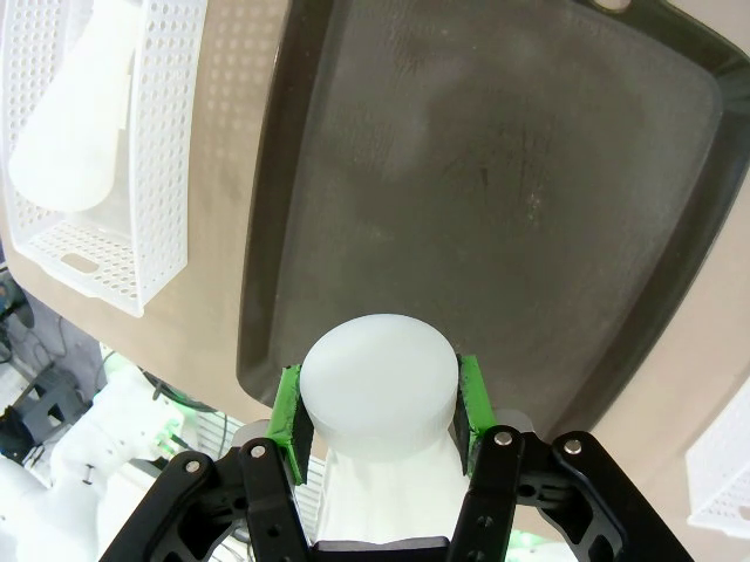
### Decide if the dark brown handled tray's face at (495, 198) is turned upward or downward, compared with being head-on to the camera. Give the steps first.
Normal (right, down, forward): x=-0.27, y=0.44, z=-0.86
Result: downward

